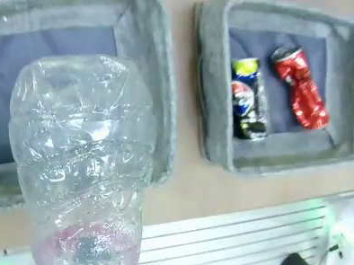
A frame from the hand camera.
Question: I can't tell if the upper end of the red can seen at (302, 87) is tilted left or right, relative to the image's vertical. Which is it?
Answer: left

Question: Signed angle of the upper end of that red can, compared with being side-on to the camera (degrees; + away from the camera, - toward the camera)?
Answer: -19

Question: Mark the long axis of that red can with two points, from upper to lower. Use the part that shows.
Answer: (285, 45) and (316, 129)

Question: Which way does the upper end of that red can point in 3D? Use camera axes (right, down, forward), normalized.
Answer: x=-0.45, y=-0.84, z=-0.31

